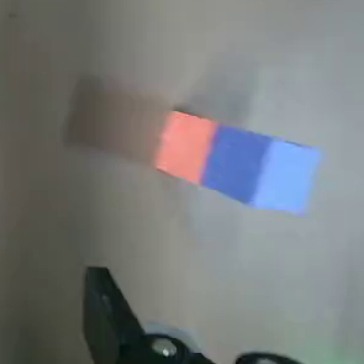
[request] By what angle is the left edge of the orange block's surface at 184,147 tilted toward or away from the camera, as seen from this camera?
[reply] Away from the camera by 45°.
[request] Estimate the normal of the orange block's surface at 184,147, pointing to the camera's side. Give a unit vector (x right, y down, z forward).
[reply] (-0.70, -0.11, -0.71)
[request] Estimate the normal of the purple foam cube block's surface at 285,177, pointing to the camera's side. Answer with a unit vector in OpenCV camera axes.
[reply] (0.65, 0.30, -0.70)
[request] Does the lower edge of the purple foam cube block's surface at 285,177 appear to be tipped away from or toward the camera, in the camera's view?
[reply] Away from the camera.
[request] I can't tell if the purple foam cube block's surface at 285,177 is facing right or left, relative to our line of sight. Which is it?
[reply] Right.
